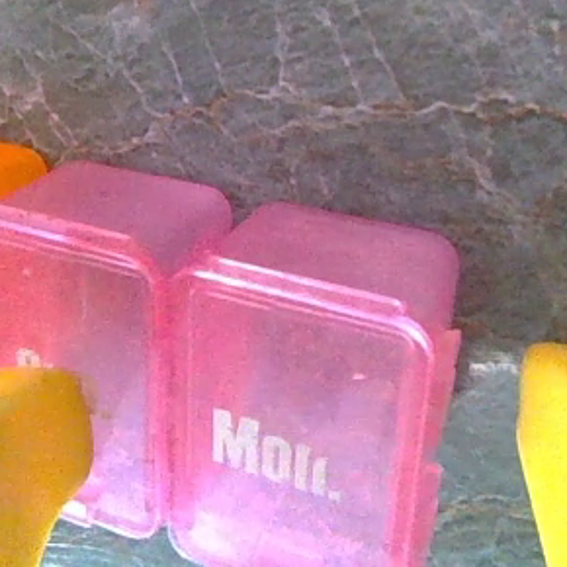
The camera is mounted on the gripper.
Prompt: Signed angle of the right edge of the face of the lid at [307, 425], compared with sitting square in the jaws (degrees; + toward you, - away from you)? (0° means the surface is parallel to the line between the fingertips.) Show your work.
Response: Normal (right, down, forward): x=-0.34, y=0.50, z=-0.80
Line between the fingertips: x=1.00, y=0.00, z=-0.01
Result: 19

